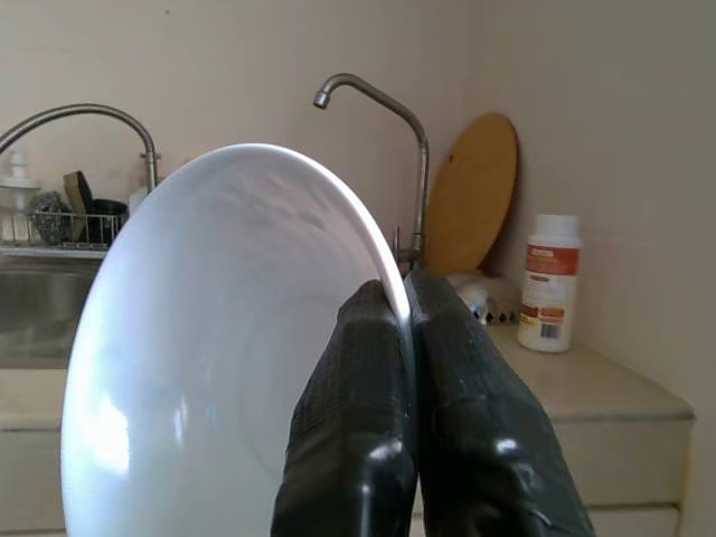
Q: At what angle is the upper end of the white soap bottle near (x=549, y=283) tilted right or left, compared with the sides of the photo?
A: Right by 6 deg.
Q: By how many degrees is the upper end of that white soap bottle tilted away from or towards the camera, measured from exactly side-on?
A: Towards the camera by 4 deg.
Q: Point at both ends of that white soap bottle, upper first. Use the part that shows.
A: (x=556, y=215) and (x=542, y=351)
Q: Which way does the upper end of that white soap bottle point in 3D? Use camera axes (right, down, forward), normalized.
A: [0.08, -0.99, -0.07]
